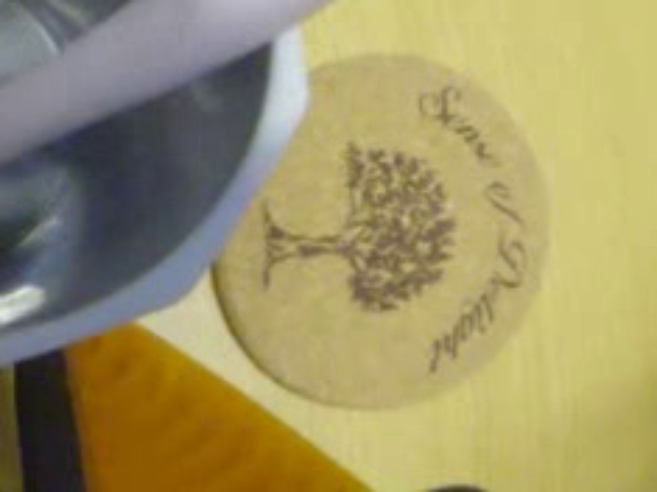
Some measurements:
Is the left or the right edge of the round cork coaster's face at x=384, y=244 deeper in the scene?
right
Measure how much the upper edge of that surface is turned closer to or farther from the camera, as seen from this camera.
2 deg farther
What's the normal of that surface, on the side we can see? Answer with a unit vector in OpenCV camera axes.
(0.49, -0.03, -0.87)
